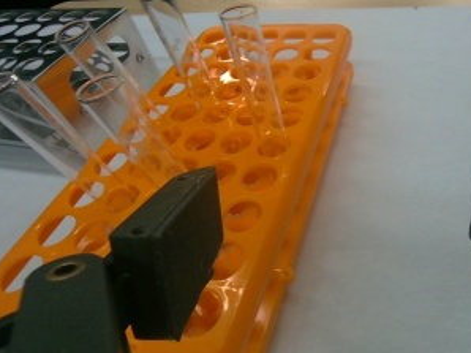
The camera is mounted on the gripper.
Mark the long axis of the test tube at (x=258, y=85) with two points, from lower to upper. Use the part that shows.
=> (x=277, y=155) and (x=236, y=6)
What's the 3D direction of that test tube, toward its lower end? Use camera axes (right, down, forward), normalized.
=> x=0.28, y=0.69, z=0.67
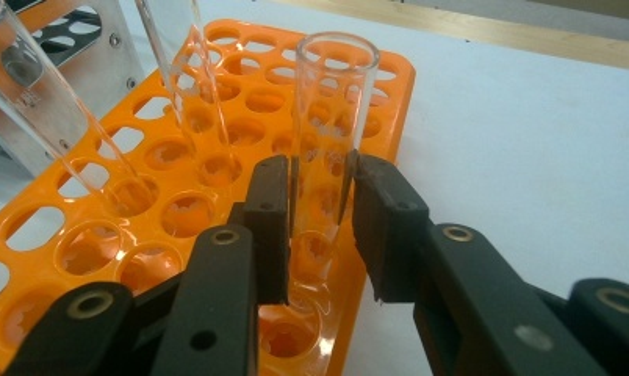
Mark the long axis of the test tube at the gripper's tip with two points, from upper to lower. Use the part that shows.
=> (x=343, y=32) and (x=308, y=278)
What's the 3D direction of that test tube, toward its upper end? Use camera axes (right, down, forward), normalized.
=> x=0.11, y=-0.86, z=-0.50
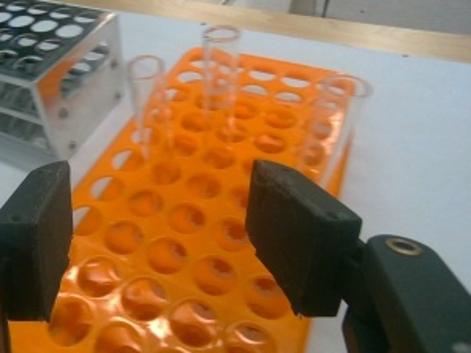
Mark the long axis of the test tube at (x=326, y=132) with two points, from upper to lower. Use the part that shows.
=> (x=339, y=74) and (x=314, y=186)
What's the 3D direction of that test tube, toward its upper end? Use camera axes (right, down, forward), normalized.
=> x=0.27, y=-0.68, z=0.68
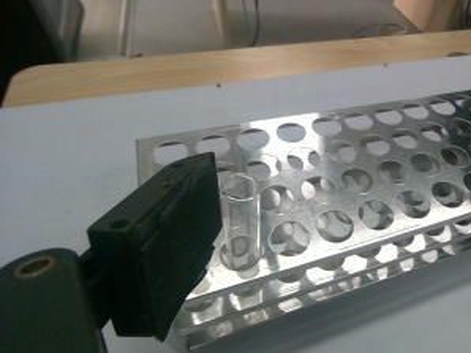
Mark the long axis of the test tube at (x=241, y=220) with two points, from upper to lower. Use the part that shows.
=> (x=239, y=173) and (x=243, y=270)
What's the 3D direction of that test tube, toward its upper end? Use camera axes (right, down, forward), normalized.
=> x=-0.02, y=-0.78, z=0.63
